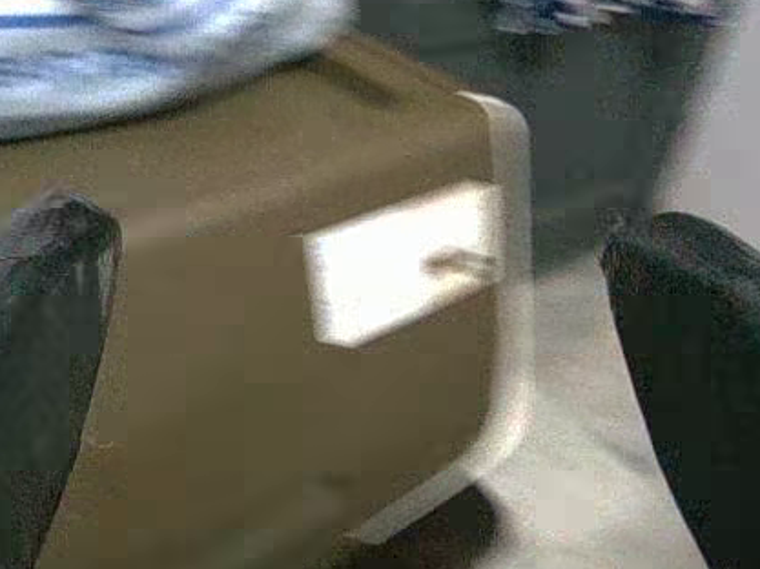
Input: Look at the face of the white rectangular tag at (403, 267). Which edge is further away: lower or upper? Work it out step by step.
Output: Normal (right, down, forward): (0.62, 0.27, -0.74)
Result: lower
